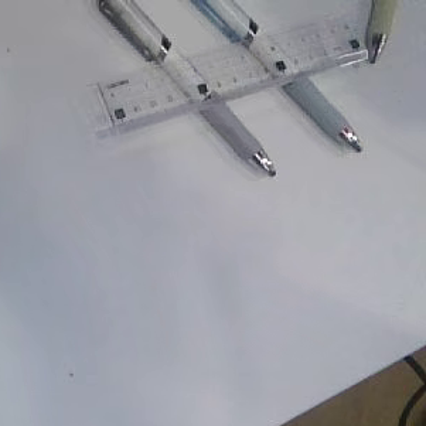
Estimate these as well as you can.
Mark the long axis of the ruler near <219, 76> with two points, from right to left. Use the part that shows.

<365, 31> and <92, 115>

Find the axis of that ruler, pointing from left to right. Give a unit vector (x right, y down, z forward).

x=0.79, y=-0.28, z=0.55

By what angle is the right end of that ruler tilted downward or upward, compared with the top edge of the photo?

Upward by 17 deg.

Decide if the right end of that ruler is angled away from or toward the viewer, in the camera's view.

Away from the viewer.

